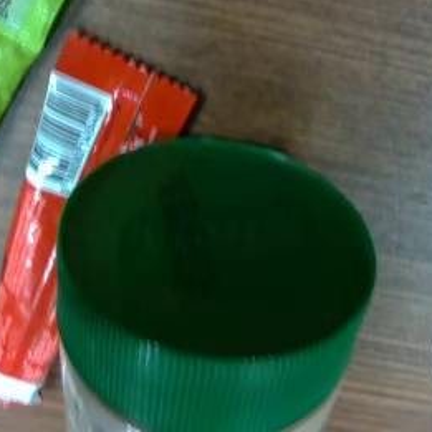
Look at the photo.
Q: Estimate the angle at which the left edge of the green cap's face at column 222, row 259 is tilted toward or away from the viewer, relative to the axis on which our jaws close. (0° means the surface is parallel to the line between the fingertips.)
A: toward by 4°
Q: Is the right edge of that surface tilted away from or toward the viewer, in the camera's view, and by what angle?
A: away by 7°
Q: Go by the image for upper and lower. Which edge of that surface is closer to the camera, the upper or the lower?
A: lower
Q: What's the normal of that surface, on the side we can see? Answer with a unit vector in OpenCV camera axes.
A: [0.08, -0.73, -0.67]
